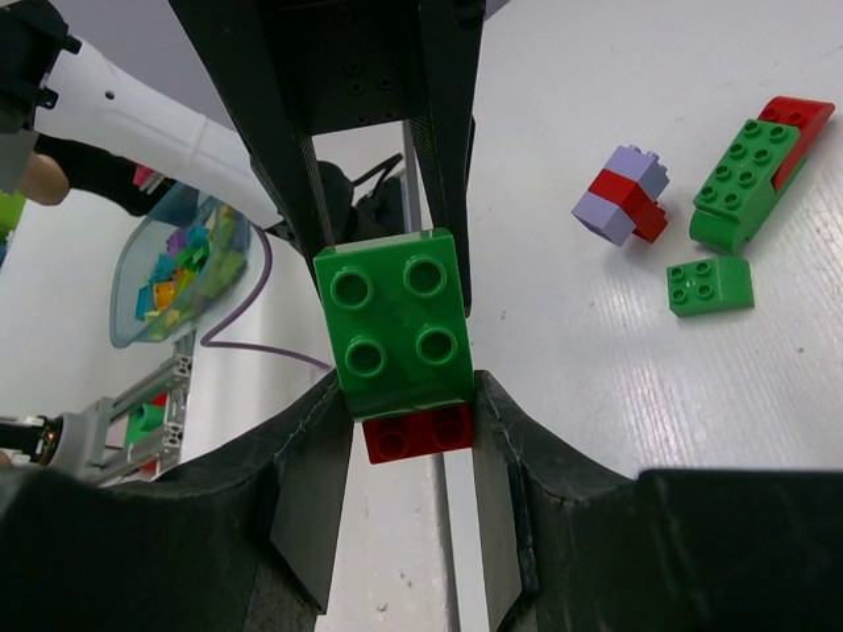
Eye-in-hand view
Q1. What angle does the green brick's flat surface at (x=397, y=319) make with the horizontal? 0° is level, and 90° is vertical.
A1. 61 degrees.

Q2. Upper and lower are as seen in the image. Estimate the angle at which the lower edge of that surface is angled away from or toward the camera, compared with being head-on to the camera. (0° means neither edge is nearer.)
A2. Away by 19 degrees.

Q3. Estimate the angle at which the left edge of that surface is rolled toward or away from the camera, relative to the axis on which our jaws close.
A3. Toward by 7 degrees.

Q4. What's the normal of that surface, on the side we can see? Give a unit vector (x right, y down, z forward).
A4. [0.08, 0.31, -0.95]

